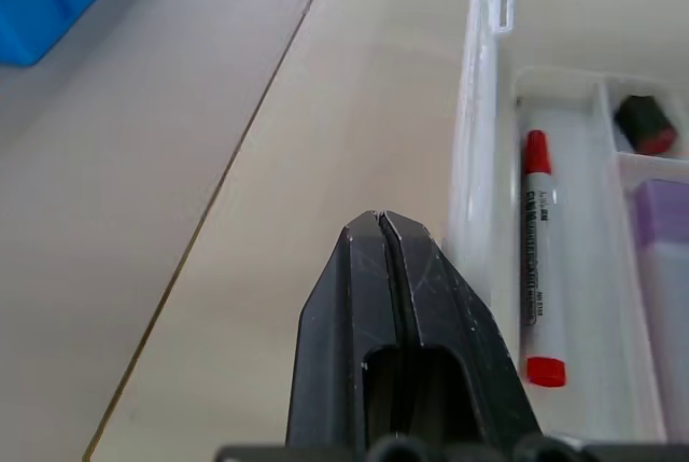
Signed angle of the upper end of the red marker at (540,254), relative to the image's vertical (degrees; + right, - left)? -2
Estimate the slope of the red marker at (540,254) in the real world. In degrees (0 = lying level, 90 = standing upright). 5 degrees
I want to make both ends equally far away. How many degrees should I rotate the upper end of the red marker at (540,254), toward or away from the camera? turn it toward the camera by 26 degrees
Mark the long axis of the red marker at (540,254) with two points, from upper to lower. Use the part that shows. (535,130) and (544,385)
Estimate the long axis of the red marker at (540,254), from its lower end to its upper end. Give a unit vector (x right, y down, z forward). x=0.18, y=-0.89, z=0.42
